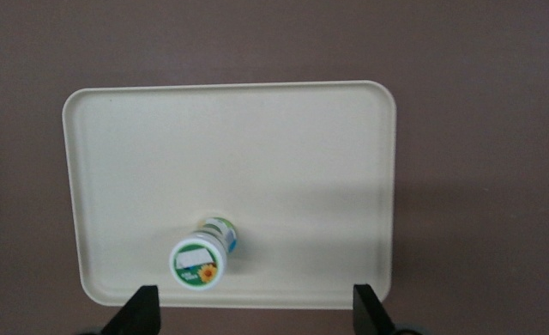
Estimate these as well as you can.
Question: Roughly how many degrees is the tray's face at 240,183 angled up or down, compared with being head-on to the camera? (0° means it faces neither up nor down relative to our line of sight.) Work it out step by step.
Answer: Normal (right, down, forward): [-0.06, 0.13, -0.99]
Result: 10 degrees down

